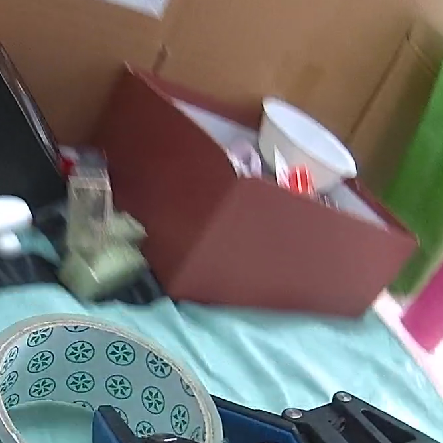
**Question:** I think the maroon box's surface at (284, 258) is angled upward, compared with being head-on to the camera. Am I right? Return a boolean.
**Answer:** False

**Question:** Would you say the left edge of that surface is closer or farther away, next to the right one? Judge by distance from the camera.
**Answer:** Closer

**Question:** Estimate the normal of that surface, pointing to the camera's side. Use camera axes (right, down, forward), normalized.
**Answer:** [0.49, 0.60, -0.64]

